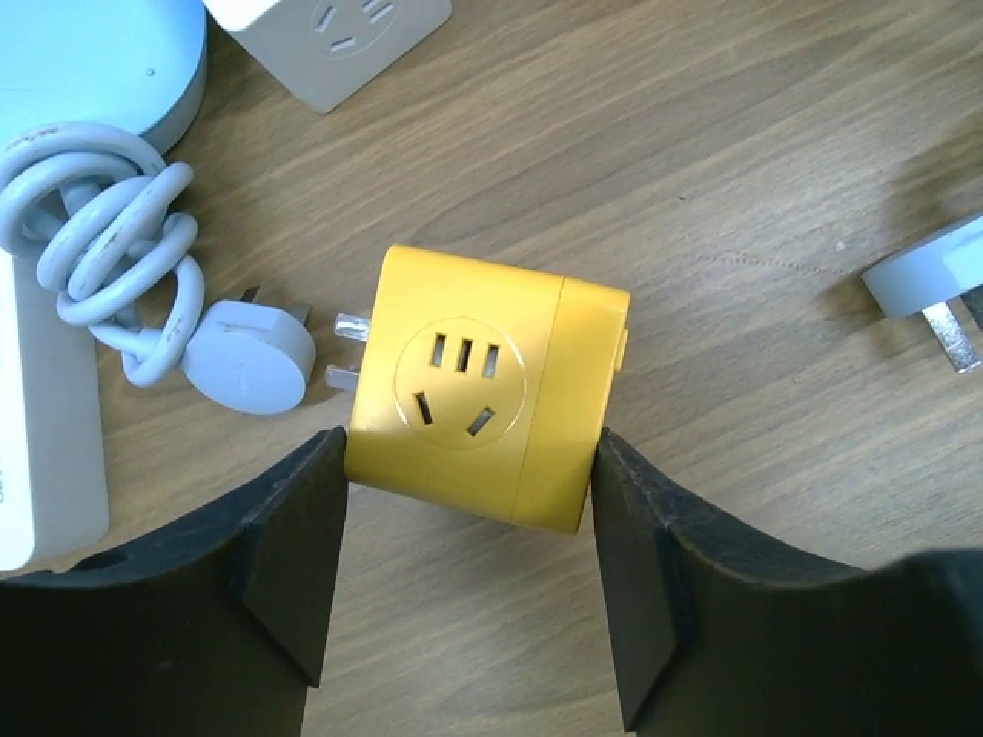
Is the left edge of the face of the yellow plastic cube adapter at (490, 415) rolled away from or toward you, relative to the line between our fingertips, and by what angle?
6 degrees away from me

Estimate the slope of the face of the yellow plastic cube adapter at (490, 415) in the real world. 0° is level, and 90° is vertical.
2 degrees

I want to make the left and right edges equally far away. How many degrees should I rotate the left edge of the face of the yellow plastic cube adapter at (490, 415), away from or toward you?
turn it 6 degrees toward me

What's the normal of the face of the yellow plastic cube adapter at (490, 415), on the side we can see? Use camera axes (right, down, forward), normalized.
[-0.11, -0.01, -0.99]

